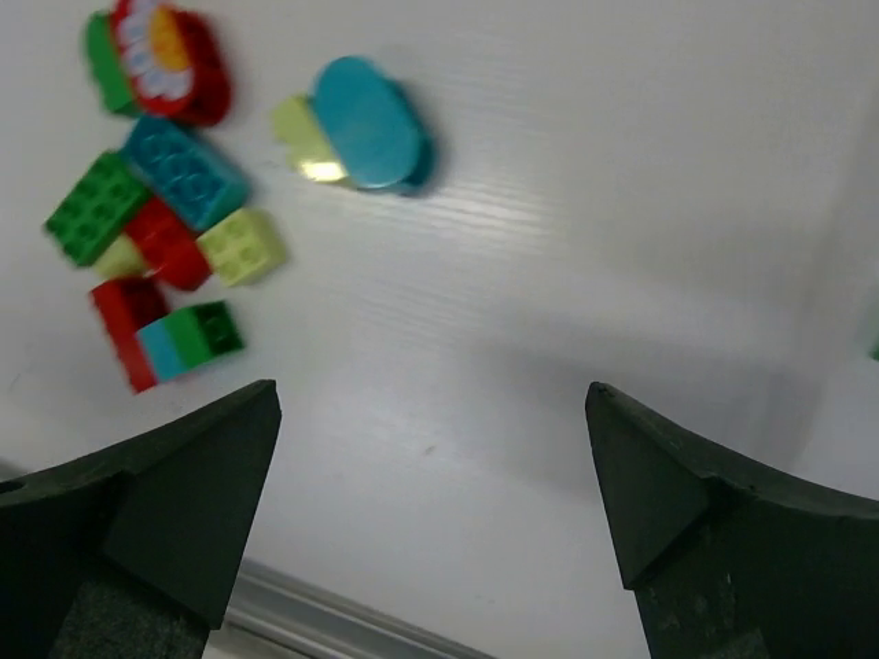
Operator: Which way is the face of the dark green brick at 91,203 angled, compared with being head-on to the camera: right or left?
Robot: left
